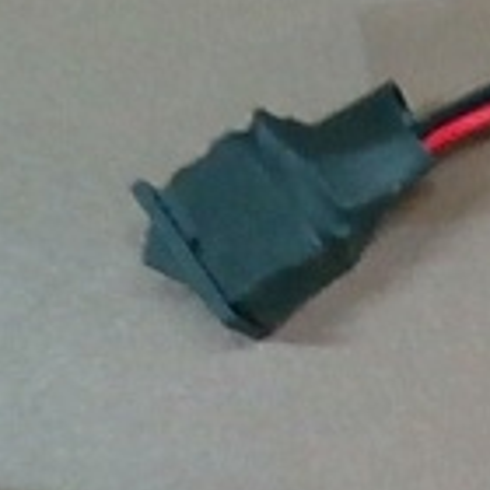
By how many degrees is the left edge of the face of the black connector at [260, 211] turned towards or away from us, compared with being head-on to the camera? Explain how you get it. Normal (right, down, forward): [-0.34, -0.16, -0.93]
Result: 19 degrees away from us
